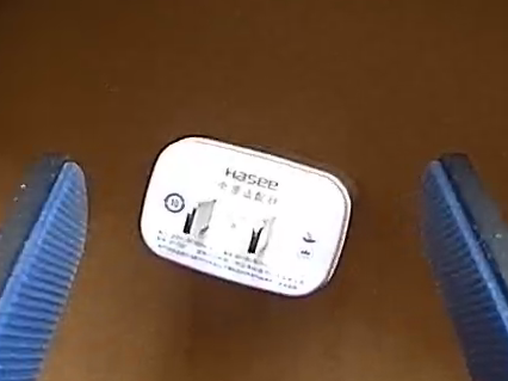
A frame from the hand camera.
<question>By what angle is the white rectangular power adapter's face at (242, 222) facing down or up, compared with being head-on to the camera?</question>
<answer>down by 6°</answer>
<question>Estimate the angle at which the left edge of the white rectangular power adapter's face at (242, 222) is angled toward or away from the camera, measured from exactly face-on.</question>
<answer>away by 11°</answer>
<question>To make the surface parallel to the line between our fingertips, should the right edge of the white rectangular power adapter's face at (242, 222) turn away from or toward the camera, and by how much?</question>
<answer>turn it away from the camera by 10°</answer>
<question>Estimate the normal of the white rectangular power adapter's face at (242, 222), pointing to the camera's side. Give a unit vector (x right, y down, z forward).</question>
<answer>[-0.18, 0.06, -0.98]</answer>
